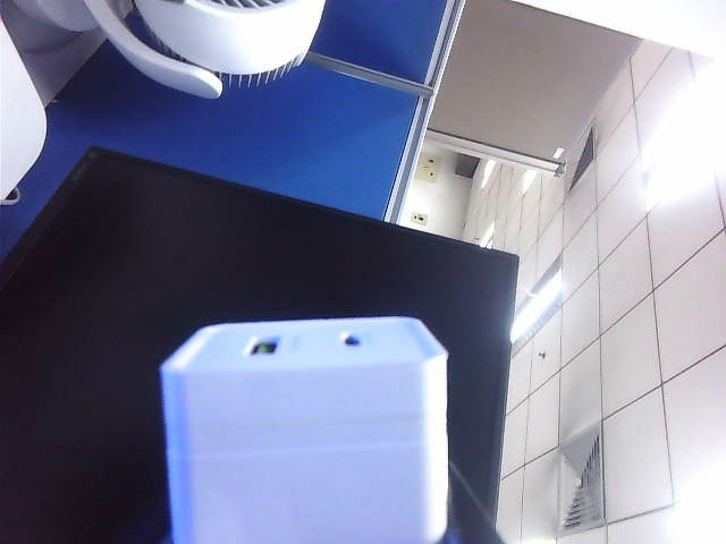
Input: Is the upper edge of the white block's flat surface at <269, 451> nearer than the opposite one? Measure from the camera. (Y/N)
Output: Y
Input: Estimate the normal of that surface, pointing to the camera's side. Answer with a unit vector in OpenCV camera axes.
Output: x=0.13, y=0.07, z=-0.99
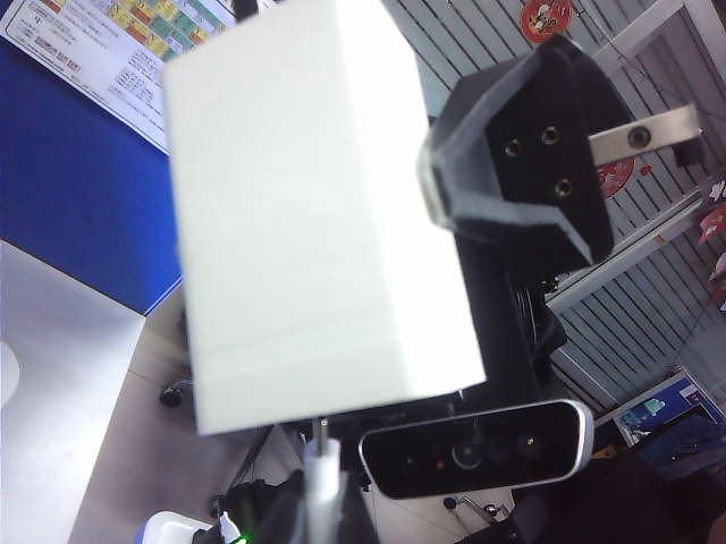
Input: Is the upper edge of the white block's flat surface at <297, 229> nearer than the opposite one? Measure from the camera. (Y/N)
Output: N
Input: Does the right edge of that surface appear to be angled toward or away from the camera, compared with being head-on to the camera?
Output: toward
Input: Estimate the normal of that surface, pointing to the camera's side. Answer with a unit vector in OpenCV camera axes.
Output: x=-0.38, y=-0.13, z=-0.91
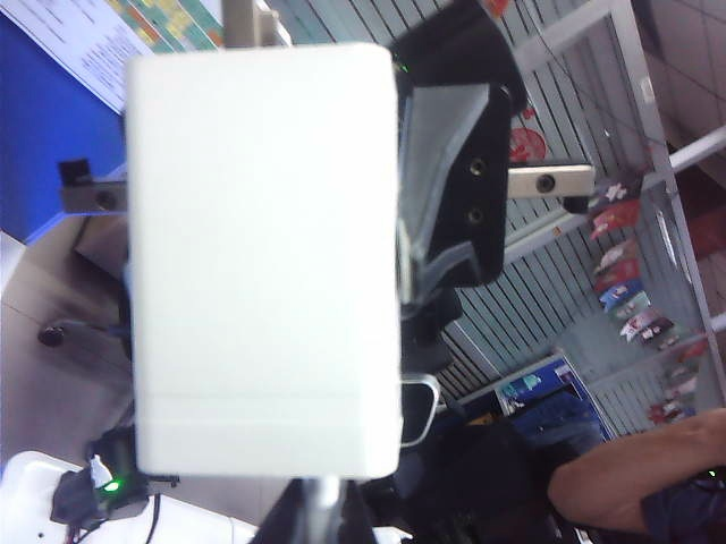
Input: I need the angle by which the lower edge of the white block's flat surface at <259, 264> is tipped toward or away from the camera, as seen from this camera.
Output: 5 degrees away
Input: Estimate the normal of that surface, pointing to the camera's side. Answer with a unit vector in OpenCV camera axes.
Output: x=-0.05, y=0.10, z=-0.99
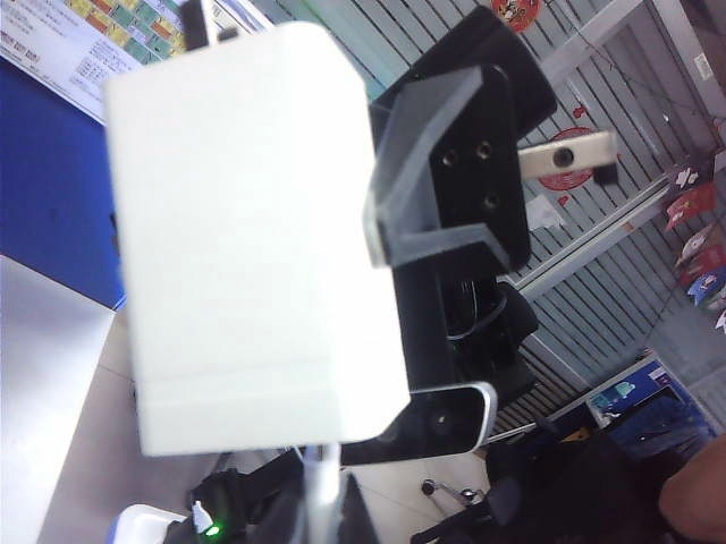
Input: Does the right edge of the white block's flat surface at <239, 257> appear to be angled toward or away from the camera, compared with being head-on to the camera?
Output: toward
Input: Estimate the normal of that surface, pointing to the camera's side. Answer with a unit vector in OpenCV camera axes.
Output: x=-0.28, y=-0.06, z=-0.96
